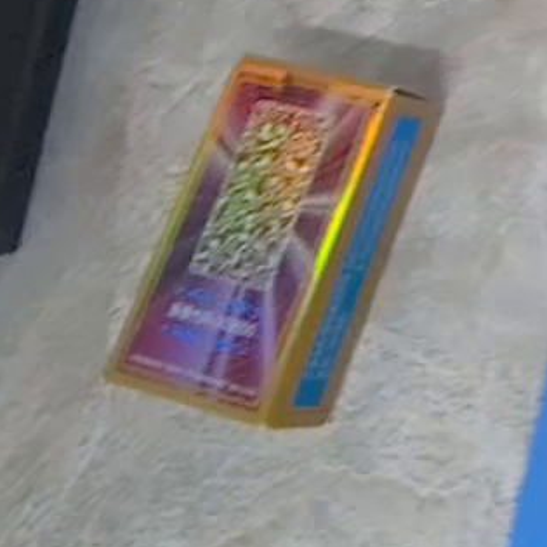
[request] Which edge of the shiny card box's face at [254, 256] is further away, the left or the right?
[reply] left
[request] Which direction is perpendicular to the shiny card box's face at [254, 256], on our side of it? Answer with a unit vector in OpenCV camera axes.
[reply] x=-0.77, y=-0.14, z=-0.62
